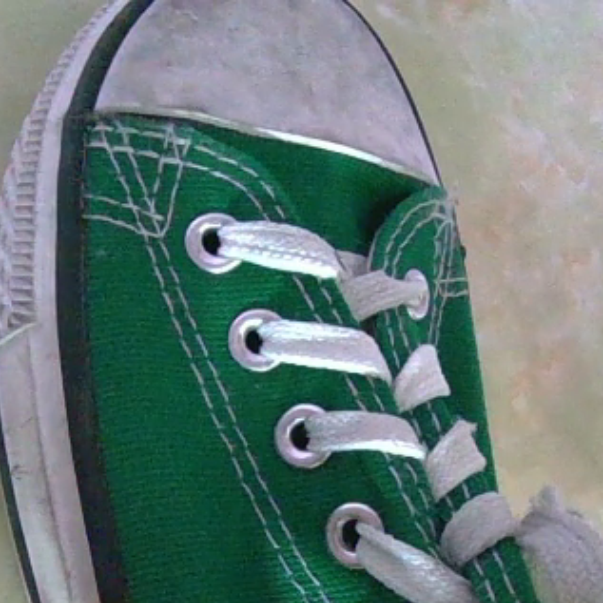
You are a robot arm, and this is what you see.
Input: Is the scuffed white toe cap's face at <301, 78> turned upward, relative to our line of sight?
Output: Yep
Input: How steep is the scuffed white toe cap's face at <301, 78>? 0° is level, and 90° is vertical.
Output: 2 degrees
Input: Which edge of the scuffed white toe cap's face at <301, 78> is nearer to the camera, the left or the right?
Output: The left edge
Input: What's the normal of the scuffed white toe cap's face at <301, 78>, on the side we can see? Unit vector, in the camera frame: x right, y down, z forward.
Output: x=0.49, y=-0.50, z=-0.72
